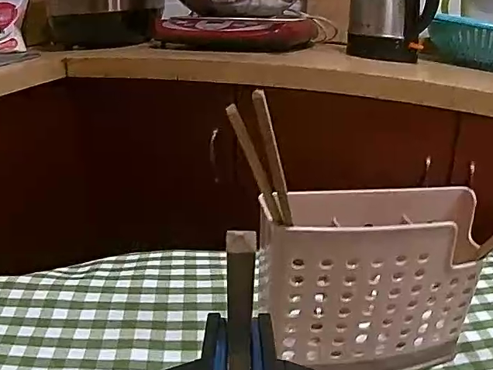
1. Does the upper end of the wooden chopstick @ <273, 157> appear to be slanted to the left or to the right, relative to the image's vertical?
To the left
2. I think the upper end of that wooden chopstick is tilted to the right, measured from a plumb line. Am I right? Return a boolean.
False
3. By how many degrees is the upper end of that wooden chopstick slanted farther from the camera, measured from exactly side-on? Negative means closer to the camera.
-42
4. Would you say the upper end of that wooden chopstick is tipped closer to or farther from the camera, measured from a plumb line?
Closer to the camera
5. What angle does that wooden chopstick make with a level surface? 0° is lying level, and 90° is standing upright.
64°
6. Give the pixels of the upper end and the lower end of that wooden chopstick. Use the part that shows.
<257, 89> and <289, 225>
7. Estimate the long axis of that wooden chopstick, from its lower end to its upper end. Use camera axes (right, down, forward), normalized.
(-0.21, -0.70, -0.68)
